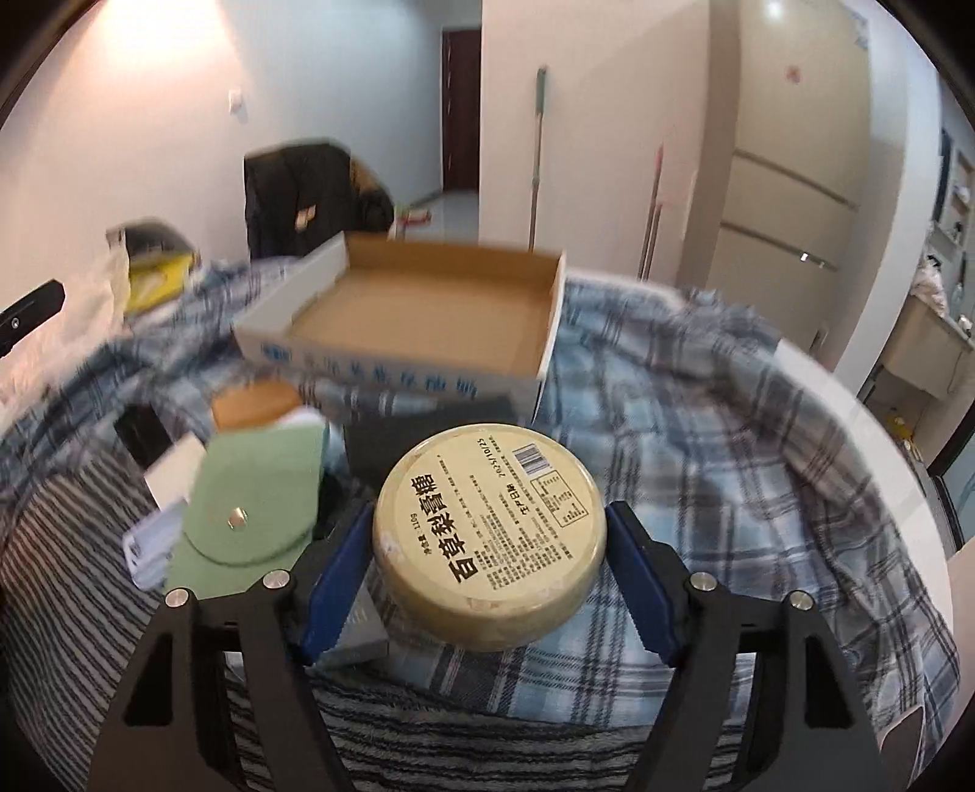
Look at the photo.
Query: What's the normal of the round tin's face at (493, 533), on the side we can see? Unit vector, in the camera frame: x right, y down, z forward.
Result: x=0.04, y=-0.71, z=-0.70
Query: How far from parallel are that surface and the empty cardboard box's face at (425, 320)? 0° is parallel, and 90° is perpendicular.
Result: 1°
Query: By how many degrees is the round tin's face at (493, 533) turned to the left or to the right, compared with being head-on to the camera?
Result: 3° right
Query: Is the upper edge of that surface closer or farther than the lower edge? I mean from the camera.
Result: farther
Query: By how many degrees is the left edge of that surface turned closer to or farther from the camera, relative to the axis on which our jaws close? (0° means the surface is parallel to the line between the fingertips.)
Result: 2° closer
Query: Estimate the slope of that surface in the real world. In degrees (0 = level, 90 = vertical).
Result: 2°
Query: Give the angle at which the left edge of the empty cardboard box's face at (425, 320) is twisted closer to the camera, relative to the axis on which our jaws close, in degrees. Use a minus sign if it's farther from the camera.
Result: 1
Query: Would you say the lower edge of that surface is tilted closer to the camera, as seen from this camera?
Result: yep
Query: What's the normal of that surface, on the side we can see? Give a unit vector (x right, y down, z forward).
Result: x=0.02, y=-0.70, z=-0.72
